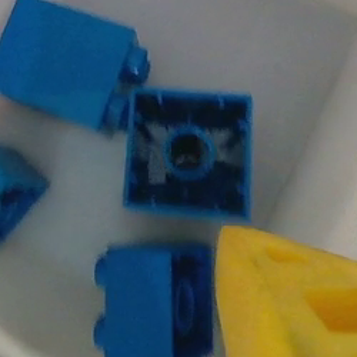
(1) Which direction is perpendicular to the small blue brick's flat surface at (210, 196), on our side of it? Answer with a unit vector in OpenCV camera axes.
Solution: [-0.04, 0.00, -1.00]
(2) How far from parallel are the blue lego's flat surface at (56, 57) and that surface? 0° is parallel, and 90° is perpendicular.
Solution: 9°
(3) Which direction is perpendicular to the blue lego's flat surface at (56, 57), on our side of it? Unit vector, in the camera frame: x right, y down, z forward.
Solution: [0.09, -0.06, -0.99]
